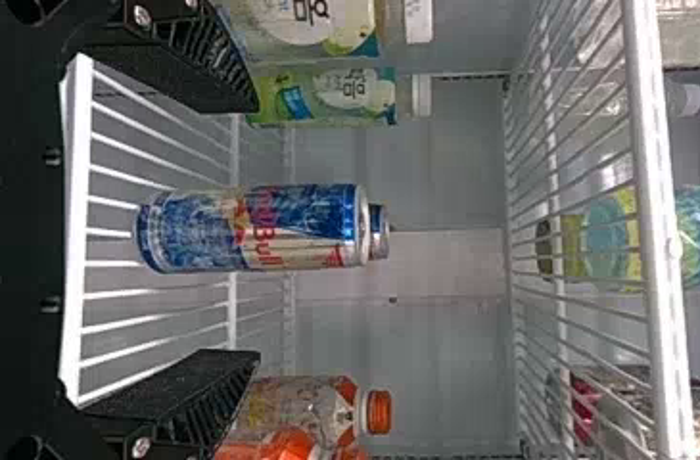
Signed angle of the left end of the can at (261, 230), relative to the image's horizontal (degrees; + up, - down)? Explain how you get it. Ends: left (135, 234); right (368, 226)
Result: -2
